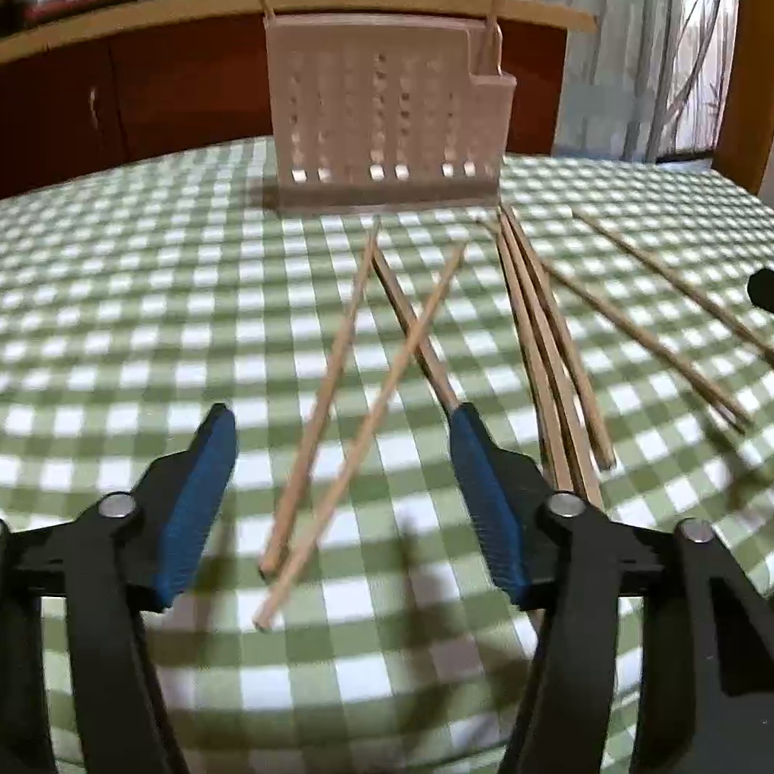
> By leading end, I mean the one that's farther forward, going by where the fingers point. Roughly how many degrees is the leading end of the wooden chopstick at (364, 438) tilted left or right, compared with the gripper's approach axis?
26° right
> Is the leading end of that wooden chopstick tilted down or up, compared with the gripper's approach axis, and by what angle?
22° up
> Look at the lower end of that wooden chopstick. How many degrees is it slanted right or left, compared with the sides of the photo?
28° left
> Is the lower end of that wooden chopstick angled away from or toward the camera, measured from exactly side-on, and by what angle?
42° toward the camera
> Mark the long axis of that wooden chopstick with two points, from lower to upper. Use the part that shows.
(258, 627) and (460, 241)
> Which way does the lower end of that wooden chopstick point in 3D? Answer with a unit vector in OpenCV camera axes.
x=-0.35, y=0.68, z=-0.64
